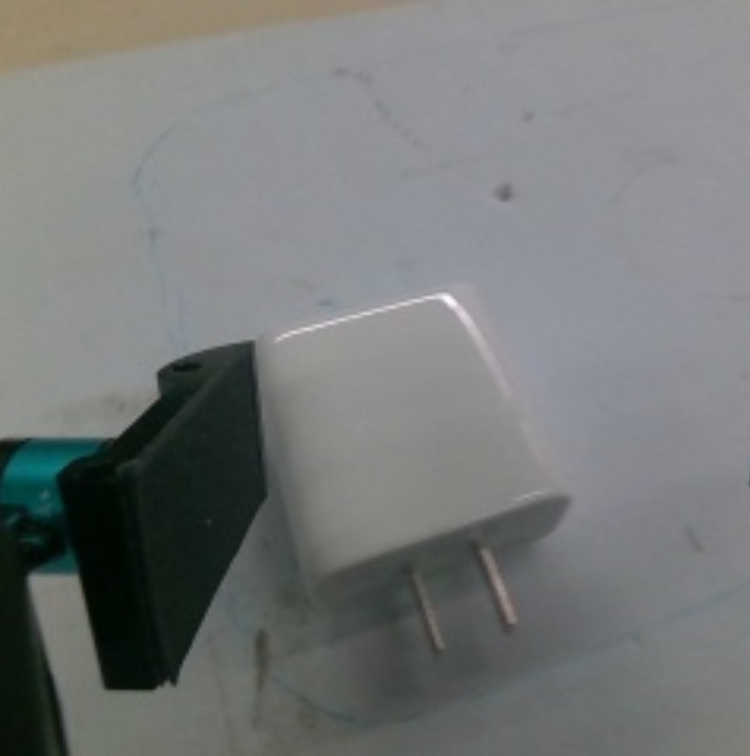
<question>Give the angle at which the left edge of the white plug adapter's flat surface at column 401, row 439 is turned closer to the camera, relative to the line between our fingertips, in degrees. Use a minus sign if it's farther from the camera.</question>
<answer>1</answer>
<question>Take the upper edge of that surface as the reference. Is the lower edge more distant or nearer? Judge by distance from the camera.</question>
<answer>nearer</answer>
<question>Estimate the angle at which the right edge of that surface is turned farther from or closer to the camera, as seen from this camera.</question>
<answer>closer by 3 degrees</answer>
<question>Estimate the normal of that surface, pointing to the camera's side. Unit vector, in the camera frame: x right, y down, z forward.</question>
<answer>[-0.08, -0.49, -0.87]</answer>
